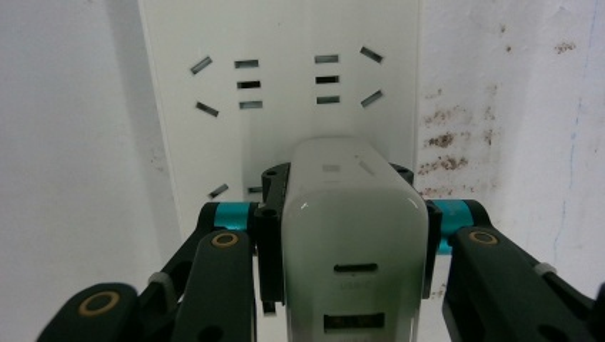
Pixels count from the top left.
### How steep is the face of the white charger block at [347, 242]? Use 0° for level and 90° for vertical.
2 degrees

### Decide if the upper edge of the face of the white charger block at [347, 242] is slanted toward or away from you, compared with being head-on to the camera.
toward

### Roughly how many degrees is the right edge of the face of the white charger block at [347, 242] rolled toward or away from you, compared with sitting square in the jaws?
1 degree away

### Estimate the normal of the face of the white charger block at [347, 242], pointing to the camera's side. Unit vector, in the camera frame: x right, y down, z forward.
(0.02, 0.24, -0.97)

